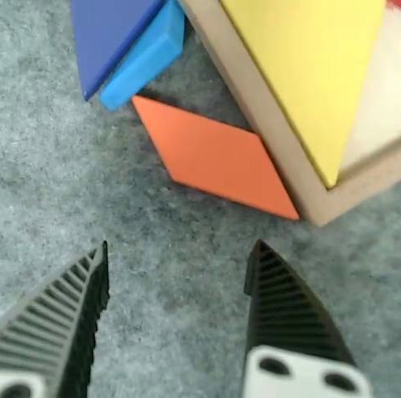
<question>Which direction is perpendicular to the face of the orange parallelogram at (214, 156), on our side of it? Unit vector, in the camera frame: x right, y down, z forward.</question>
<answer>x=0.11, y=0.05, z=-0.99</answer>
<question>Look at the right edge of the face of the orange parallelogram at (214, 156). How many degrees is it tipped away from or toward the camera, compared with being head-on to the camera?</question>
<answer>Away by 9°.</answer>
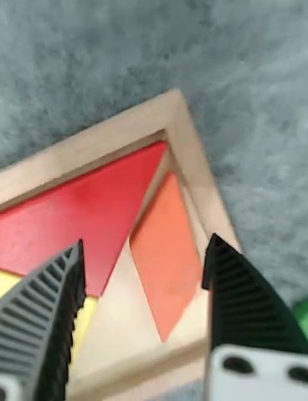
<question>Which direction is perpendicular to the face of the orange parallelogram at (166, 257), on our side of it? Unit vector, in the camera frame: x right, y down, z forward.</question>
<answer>x=0.14, y=0.30, z=-0.94</answer>
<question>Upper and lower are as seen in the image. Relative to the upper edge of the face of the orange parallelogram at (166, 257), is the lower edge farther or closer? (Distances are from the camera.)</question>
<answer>Farther.</answer>
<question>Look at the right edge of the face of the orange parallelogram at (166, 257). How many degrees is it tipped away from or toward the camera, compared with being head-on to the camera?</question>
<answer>Away by 11°.</answer>
